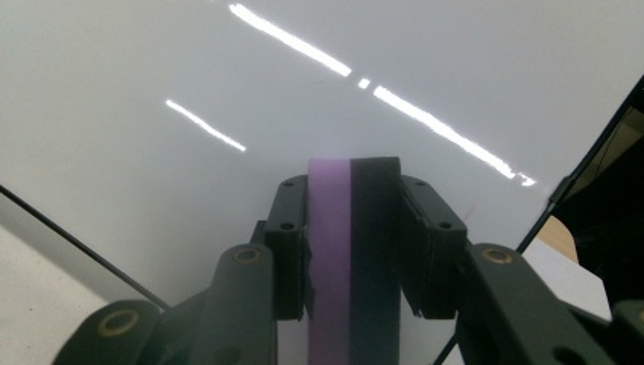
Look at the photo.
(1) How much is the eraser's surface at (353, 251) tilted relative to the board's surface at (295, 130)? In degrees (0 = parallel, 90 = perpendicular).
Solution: 1 degree
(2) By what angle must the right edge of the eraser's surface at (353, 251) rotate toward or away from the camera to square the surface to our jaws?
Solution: Turn it away from the camera by 4 degrees
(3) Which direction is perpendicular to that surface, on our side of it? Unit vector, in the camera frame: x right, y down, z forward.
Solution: [-0.05, 0.02, -1.00]
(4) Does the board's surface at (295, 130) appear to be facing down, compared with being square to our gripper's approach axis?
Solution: No
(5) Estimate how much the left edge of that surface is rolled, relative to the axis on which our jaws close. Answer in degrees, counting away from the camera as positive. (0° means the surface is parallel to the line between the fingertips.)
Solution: 4
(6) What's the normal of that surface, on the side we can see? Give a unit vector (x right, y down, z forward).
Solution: [-0.07, 0.03, -1.00]
